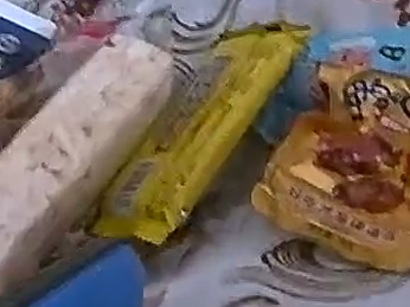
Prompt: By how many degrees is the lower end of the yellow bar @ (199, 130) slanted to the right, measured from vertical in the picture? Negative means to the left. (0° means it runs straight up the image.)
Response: -37

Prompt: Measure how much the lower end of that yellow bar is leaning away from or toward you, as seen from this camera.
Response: Toward by 20 degrees.

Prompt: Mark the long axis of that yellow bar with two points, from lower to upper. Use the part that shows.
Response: (110, 250) and (290, 12)

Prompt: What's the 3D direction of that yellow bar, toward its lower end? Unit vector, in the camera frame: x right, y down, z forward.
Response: [-0.57, 0.76, -0.31]

